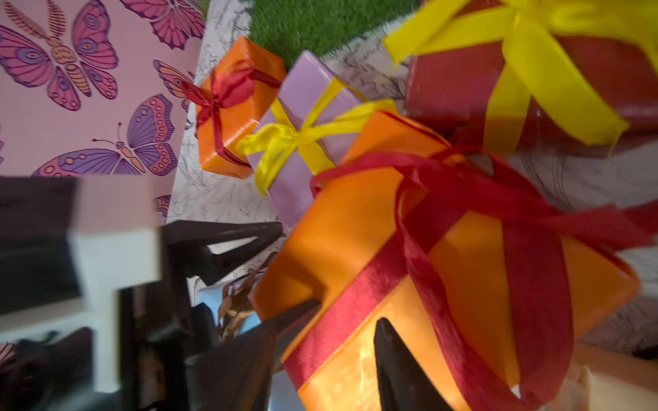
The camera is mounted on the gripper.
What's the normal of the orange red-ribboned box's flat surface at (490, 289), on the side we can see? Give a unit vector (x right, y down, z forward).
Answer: x=-0.51, y=-0.11, z=-0.85
